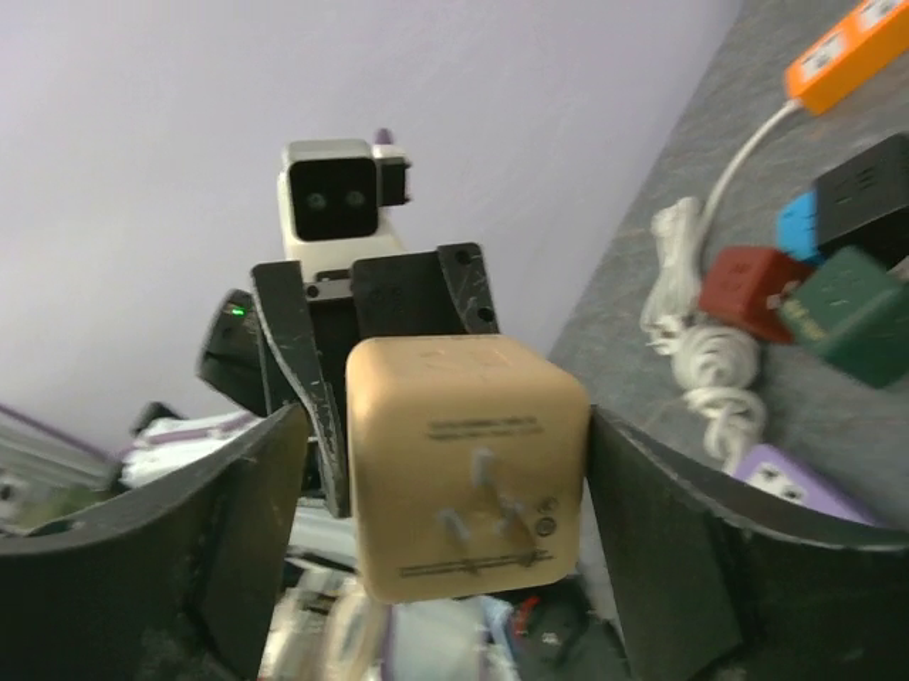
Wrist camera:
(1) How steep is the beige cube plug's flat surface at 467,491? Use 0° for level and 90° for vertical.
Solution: 88°
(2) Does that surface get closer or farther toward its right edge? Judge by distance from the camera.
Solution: Farther
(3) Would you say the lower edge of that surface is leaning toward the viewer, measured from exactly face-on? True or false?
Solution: False
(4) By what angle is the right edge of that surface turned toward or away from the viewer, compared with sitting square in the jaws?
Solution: Away by 9°
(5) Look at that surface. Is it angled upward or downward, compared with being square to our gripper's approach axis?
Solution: Up
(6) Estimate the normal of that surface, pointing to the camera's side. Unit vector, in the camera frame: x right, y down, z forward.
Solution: [0.16, 0.18, -0.97]
